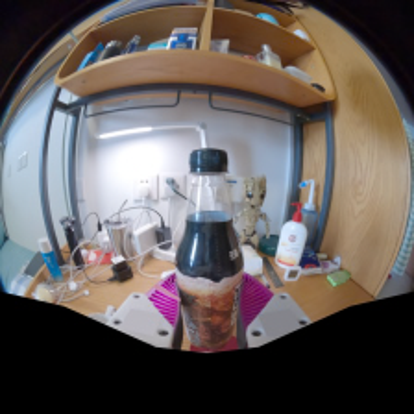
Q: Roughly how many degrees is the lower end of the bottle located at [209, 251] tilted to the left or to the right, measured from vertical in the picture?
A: 0°
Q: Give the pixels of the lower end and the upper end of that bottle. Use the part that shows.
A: [208, 350] and [209, 148]
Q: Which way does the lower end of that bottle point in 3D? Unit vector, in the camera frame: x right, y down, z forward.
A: (0.00, 1.00, 0.03)
